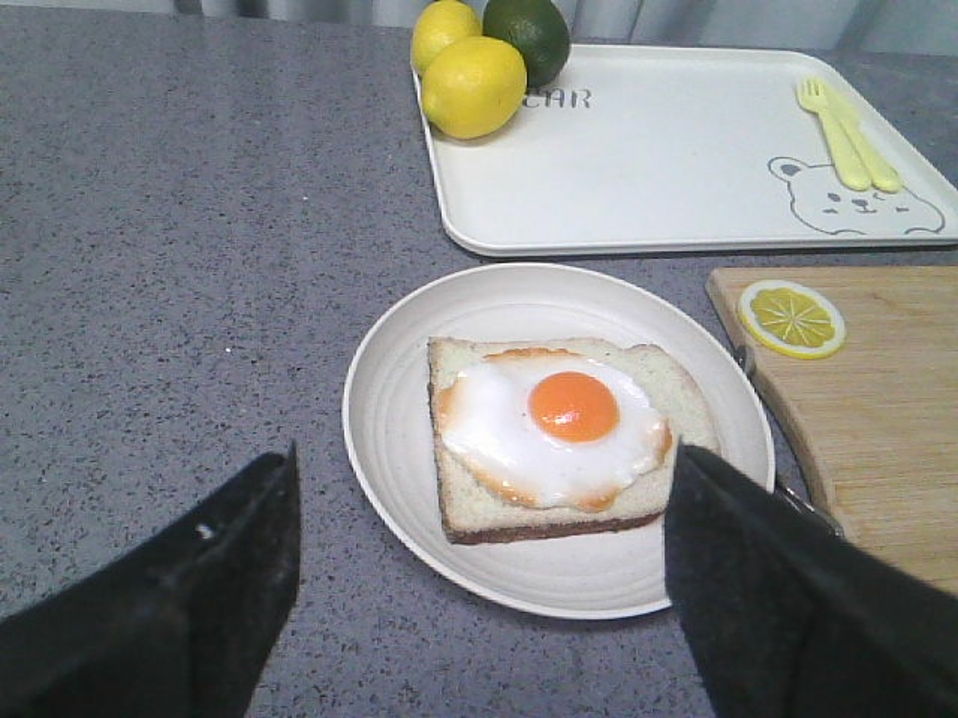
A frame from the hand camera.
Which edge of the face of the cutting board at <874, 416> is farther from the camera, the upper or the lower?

The upper edge.

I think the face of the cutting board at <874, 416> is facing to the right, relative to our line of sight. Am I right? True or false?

True.

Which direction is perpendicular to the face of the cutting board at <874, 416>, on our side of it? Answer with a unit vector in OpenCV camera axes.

[0.13, -0.65, -0.75]

